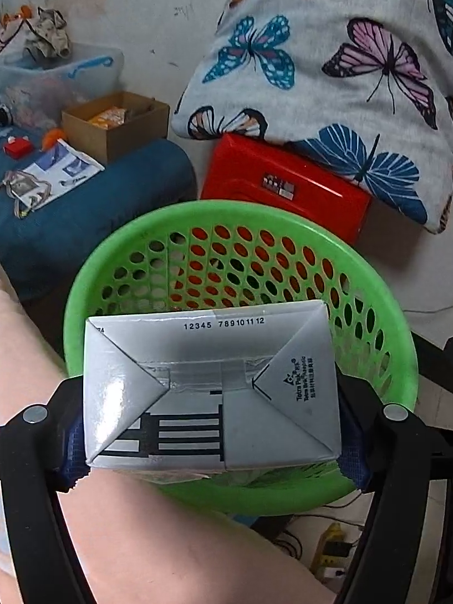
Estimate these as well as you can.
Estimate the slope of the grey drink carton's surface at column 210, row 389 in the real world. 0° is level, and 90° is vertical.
31 deg.
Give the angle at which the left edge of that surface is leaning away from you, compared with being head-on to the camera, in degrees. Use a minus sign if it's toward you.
5
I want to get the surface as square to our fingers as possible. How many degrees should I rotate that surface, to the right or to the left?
Turn it 6 deg to the right.
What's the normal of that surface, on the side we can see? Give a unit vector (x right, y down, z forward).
[-0.04, -0.23, -0.97]
